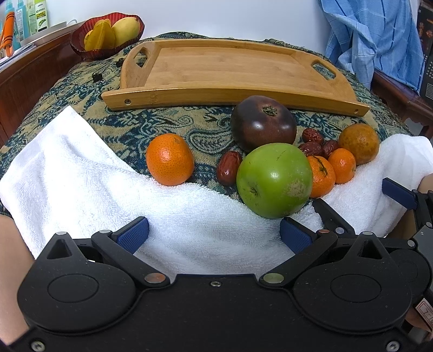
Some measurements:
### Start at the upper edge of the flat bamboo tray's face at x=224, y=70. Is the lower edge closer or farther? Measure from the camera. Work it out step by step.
Normal (right, down, forward): [0.08, -0.63, -0.77]
Result: closer

